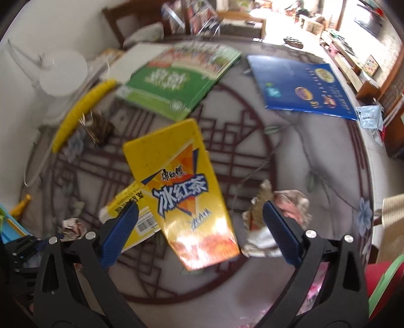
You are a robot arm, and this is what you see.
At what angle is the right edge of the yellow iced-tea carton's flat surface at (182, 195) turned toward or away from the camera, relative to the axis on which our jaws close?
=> 7 degrees away
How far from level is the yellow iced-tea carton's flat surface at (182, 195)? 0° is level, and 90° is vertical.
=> 37 degrees
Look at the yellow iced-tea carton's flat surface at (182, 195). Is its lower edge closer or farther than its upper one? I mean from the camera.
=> farther
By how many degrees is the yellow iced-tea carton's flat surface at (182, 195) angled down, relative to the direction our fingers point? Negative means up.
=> -5
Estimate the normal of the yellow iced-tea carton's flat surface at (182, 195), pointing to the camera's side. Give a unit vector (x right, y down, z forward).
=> x=0.14, y=0.21, z=-0.97
